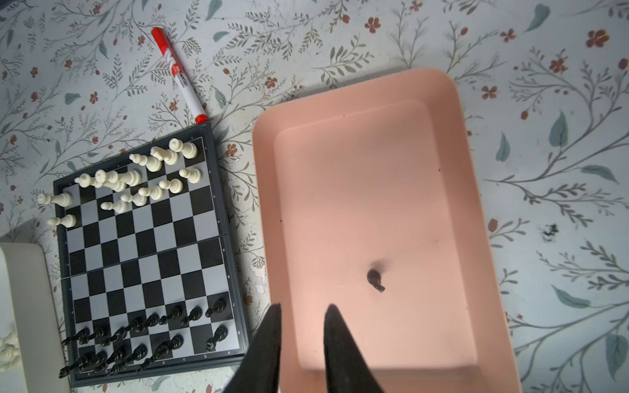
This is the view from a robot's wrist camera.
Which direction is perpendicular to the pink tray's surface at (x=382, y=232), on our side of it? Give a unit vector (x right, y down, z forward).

x=-0.16, y=-0.06, z=-0.99

